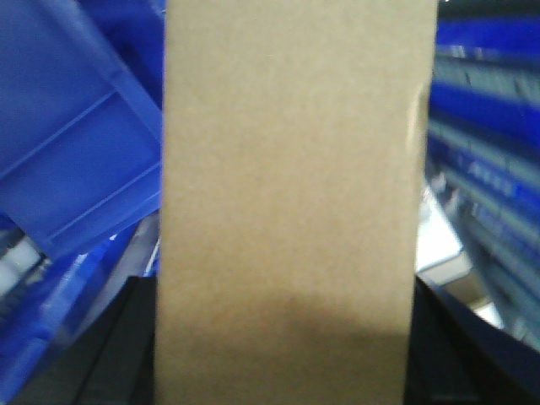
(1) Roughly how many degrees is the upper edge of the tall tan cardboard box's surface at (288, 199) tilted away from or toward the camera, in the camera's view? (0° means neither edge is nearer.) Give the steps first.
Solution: Normal (right, down, forward): (-0.07, 0.12, -0.99)
Result: 7 deg toward
